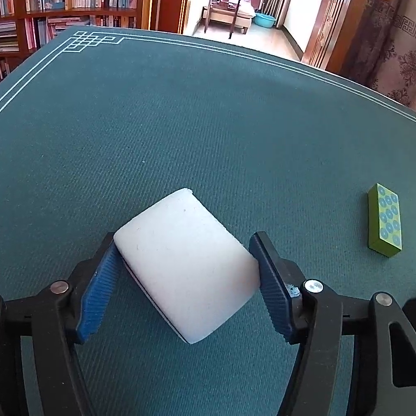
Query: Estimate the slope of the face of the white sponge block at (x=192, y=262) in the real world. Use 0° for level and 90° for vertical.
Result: 4 deg
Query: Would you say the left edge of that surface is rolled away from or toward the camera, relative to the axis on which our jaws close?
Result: toward
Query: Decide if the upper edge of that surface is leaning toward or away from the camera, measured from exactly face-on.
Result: away
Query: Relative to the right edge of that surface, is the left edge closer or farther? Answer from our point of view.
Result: closer
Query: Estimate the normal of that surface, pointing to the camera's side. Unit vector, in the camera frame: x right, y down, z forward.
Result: (0.23, -0.46, -0.86)
